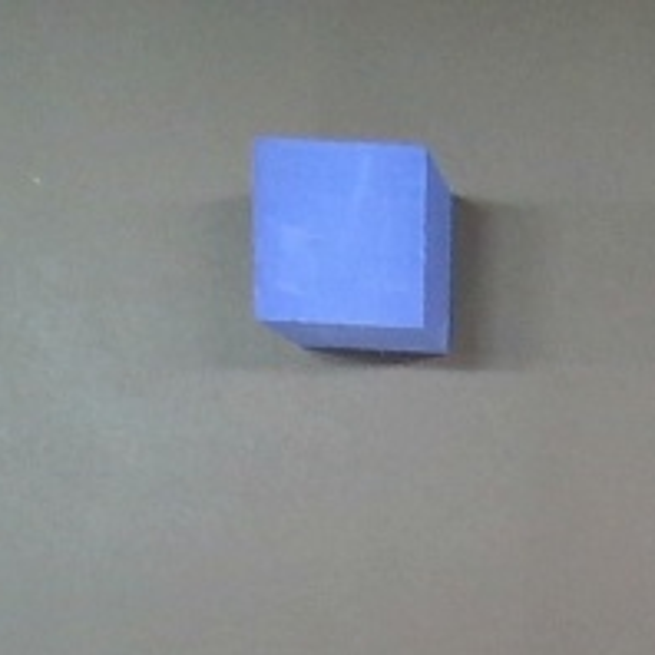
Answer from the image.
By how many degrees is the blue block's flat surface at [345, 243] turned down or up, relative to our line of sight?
9° up
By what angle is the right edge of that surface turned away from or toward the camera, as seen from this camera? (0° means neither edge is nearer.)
12° toward the camera
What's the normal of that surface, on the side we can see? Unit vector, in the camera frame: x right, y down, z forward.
(-0.22, -0.10, -0.97)
